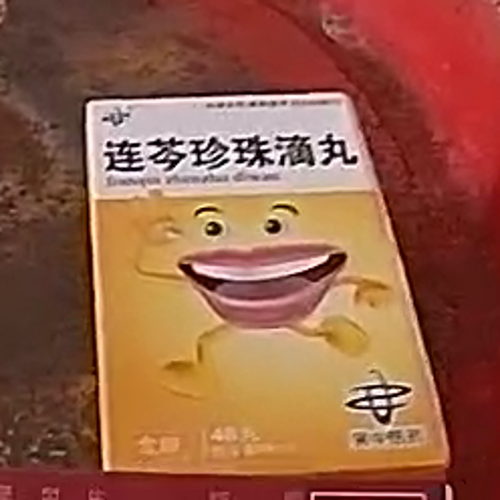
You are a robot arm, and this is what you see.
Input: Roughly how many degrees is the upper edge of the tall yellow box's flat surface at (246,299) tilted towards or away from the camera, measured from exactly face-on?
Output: Away by 42 degrees.
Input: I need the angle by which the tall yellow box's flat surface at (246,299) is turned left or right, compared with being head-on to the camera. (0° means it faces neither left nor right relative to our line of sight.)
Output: Right by 6 degrees.
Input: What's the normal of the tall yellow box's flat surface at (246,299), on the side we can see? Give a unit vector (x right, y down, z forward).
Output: [0.07, -0.69, -0.72]
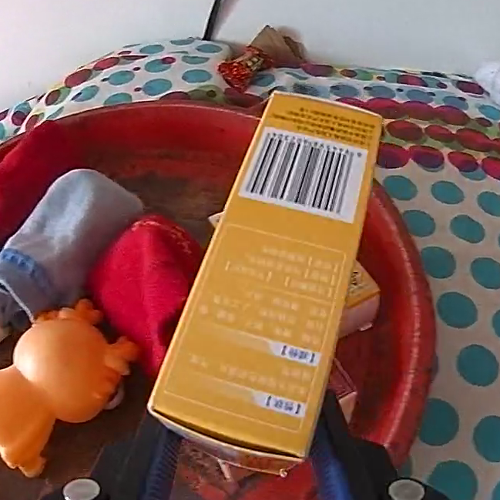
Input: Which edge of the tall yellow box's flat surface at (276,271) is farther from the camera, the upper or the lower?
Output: Upper.
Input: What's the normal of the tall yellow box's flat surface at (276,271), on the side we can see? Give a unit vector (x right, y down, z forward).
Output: [0.02, -0.48, -0.88]
